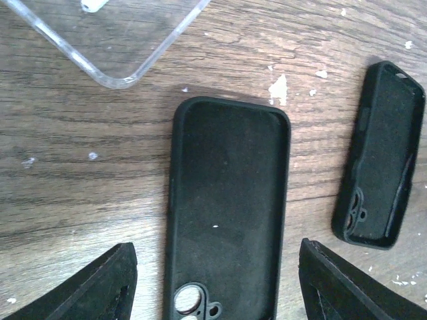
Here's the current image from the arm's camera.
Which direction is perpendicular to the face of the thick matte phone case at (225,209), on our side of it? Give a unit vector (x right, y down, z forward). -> x=0.43, y=0.08, z=-0.90
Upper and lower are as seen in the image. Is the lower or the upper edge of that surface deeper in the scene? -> Lower
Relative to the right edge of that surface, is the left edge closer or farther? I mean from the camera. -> Closer
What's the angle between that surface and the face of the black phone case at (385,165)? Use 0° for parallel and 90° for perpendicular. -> 1 degree
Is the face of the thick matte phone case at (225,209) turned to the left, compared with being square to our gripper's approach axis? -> No
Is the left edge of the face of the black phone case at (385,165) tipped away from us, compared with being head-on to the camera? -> No
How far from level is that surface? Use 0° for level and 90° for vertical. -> 1 degree
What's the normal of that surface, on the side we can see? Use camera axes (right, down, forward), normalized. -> x=0.42, y=0.06, z=-0.90
